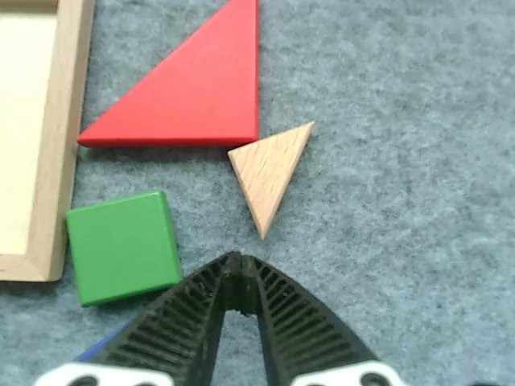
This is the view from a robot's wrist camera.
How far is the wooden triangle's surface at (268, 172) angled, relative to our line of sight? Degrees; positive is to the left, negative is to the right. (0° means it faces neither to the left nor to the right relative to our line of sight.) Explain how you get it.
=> Normal (right, down, forward): x=-0.02, y=-0.16, z=-0.99
Result: 0
